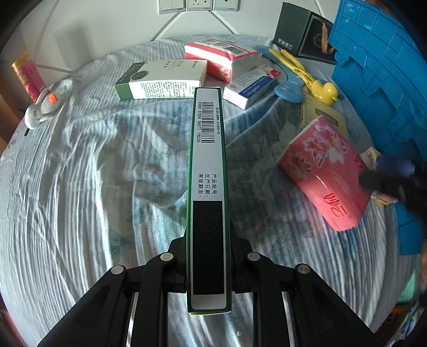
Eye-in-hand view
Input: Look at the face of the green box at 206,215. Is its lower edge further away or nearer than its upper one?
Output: Nearer
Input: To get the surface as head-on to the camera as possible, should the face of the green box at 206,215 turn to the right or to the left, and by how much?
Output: 0 degrees
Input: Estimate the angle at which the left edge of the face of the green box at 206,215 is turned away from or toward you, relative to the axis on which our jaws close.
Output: 0 degrees
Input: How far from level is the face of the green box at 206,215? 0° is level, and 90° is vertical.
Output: 1 degree
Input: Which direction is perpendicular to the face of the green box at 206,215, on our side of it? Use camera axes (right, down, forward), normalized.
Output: x=0.03, y=-0.43, z=-0.90
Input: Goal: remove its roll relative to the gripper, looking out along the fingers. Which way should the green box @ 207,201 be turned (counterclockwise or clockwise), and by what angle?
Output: Turn it CCW by 1 degree
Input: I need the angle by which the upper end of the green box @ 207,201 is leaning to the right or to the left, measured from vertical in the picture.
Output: Right by 1 degree
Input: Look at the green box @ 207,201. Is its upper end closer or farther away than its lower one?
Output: Farther away
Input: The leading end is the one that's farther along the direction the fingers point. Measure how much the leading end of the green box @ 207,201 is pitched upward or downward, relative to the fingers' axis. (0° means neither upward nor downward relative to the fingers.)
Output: Up by 52 degrees
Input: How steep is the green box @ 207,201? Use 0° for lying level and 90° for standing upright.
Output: 0 degrees
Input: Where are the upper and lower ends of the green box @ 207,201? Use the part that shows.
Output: 209,87 and 206,314
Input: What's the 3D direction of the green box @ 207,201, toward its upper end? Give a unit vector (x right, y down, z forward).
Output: x=0.00, y=-0.90, z=0.43
